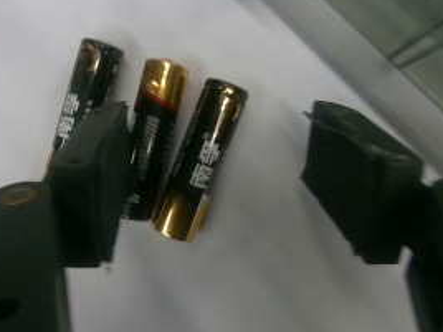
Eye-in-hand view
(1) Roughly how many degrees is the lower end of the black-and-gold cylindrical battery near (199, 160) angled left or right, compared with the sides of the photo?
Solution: Left by 21 degrees.
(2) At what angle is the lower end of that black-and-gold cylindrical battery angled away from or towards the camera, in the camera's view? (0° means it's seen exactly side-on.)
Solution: Away by 5 degrees.
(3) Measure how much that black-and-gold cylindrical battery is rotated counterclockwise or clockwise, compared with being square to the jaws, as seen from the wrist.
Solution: Clockwise by 22 degrees.
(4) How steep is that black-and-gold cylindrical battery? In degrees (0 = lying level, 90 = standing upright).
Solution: 1 degree.
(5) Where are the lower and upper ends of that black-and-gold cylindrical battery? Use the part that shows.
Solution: (169, 237) and (229, 83)
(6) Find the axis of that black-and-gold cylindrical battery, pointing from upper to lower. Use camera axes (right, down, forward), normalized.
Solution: [-0.36, 0.93, 0.08]
